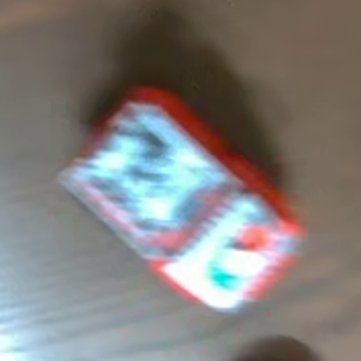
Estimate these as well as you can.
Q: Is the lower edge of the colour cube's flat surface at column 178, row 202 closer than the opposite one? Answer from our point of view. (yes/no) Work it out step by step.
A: Normal (right, down, forward): (0.08, 0.21, -0.97)
Result: No.
